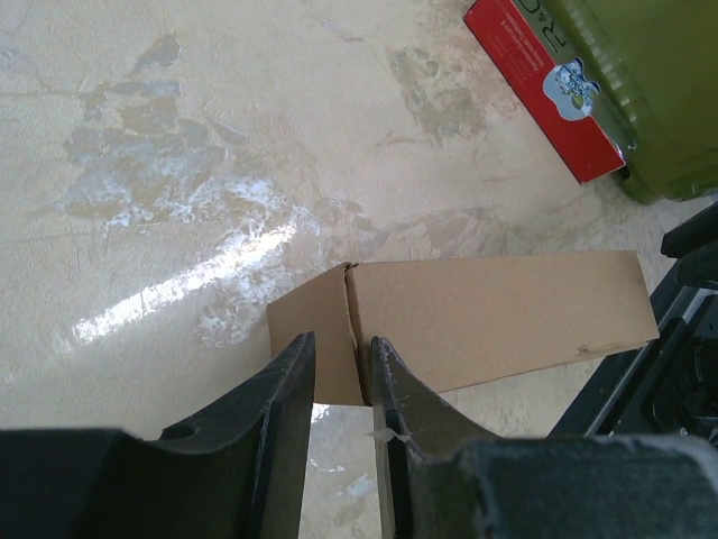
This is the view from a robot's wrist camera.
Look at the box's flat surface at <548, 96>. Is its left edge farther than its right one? yes
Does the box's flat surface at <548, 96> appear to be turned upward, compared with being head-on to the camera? no
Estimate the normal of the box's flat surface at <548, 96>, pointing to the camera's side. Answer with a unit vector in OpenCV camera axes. [-0.56, 0.59, -0.57]
